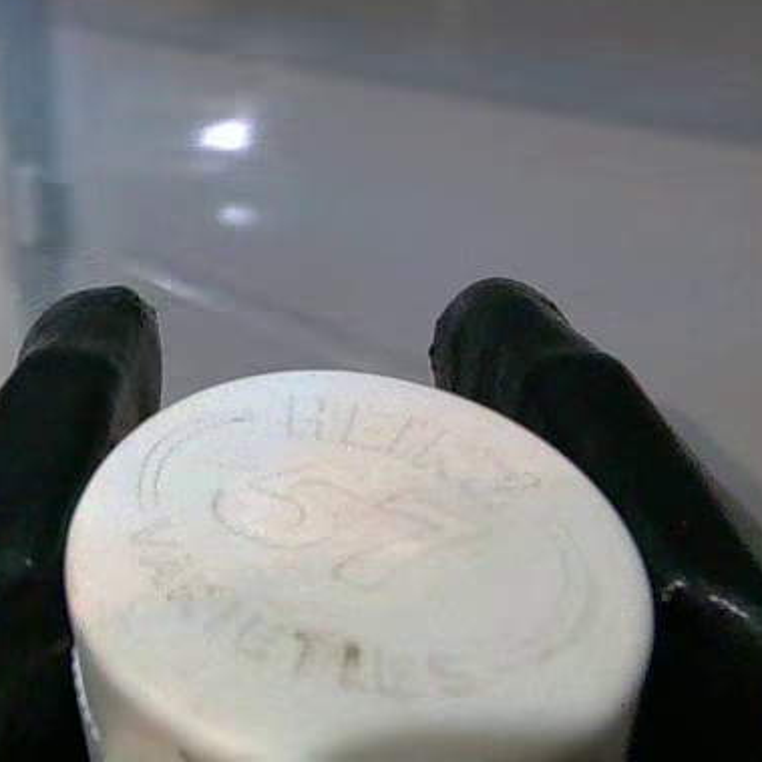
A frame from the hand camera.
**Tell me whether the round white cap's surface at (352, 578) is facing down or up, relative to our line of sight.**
Up.

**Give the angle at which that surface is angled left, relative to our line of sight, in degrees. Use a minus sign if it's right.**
-8

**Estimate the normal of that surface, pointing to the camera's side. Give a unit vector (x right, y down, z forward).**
(0.14, -0.65, -0.74)

